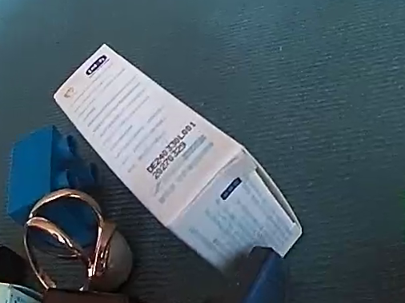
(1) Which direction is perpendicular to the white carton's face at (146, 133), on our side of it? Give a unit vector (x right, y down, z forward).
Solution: x=-0.45, y=-0.53, z=-0.72
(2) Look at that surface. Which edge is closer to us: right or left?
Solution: the right edge
